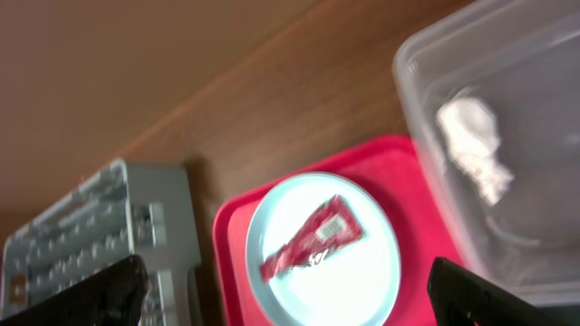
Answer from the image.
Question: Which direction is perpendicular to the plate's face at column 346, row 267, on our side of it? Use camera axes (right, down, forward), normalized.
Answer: x=-0.52, y=-0.09, z=-0.85

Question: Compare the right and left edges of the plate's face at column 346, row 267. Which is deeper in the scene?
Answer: Left.

